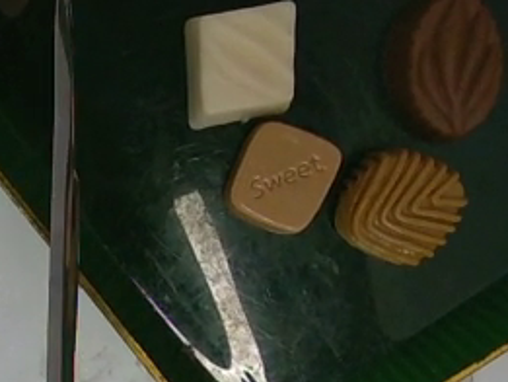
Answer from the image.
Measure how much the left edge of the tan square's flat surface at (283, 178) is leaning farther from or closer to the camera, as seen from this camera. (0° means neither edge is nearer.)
10° closer

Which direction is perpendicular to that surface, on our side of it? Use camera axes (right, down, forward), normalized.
x=0.13, y=0.07, z=-0.99

